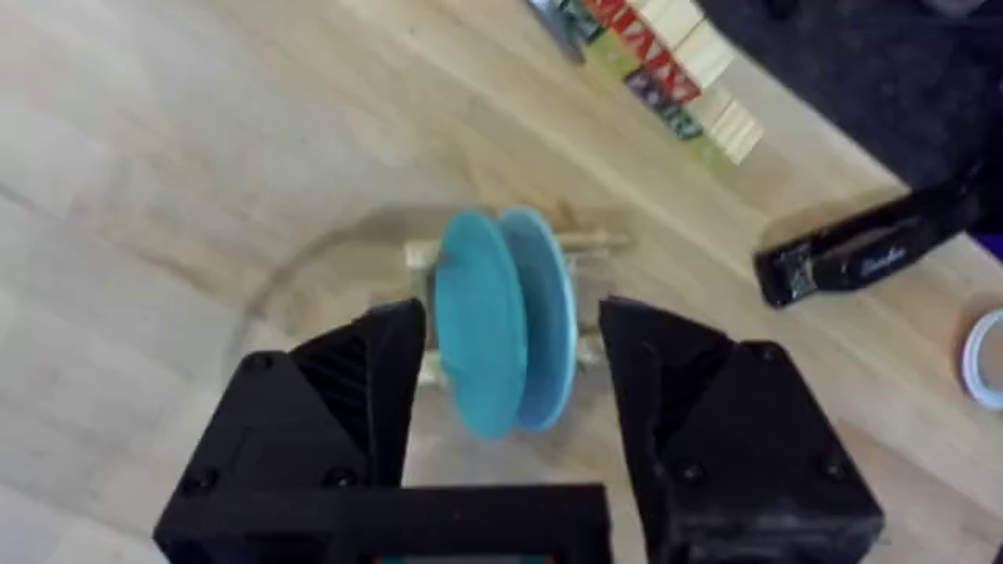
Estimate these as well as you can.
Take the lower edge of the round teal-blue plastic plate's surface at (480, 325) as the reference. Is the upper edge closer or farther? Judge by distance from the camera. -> Closer
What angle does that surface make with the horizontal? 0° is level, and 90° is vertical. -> 79°
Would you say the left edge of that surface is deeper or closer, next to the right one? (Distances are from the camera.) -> Deeper
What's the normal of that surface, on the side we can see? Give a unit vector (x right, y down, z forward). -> [-0.90, 0.08, -0.42]
